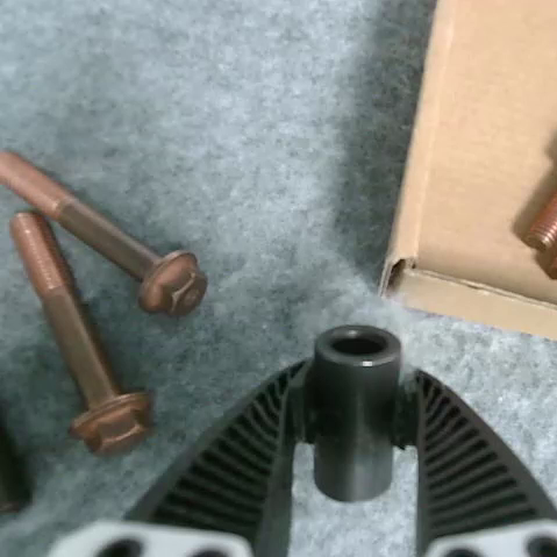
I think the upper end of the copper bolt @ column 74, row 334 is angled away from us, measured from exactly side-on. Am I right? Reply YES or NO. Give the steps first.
Ends: upper column 22, row 212; lower column 124, row 450
Axis, lower to upper (right, down, forward): x=-0.46, y=-0.80, z=0.38
Result: YES
